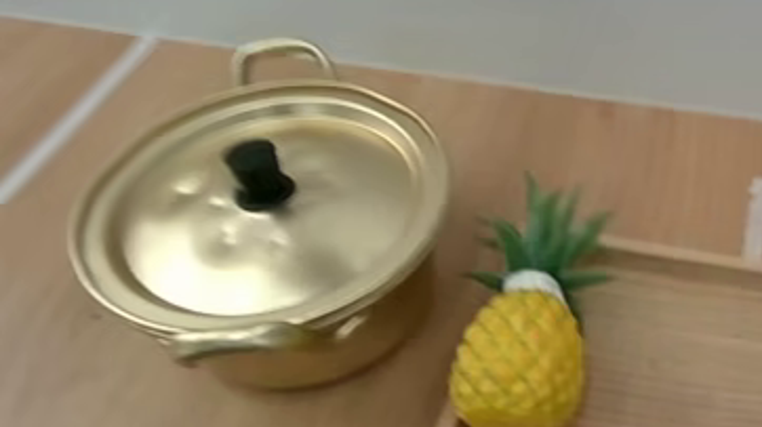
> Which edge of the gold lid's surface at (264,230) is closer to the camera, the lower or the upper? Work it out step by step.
Normal (right, down, forward): (-0.15, -0.61, -0.78)
Result: Lower
